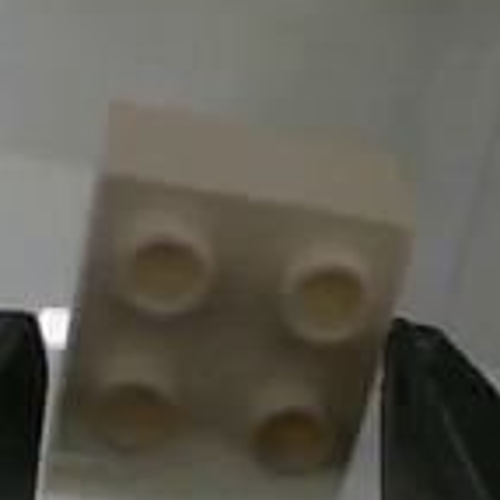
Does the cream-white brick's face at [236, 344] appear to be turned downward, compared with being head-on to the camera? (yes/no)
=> Yes.
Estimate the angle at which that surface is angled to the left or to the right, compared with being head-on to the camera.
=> Left by 1 degree.
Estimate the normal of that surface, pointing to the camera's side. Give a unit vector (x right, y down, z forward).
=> (0.00, 0.41, -0.91)
